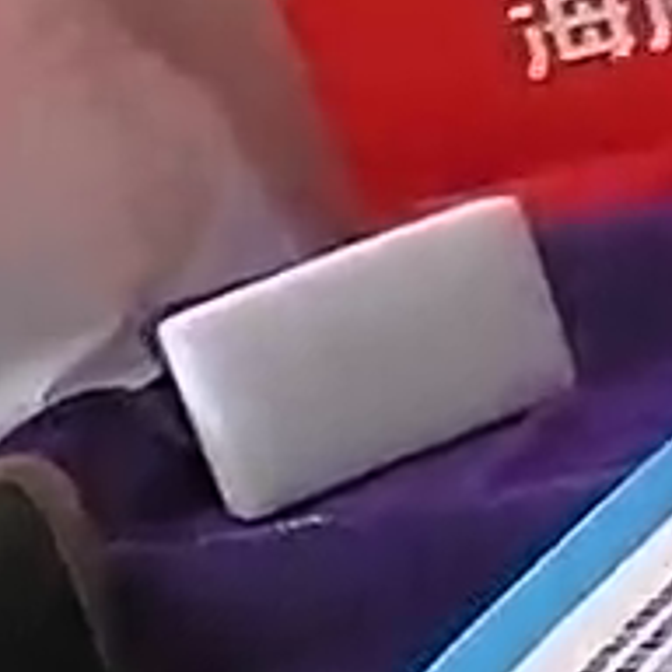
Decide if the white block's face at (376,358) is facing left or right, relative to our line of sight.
right

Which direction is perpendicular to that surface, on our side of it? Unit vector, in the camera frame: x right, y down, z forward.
(0.17, -0.01, -0.99)

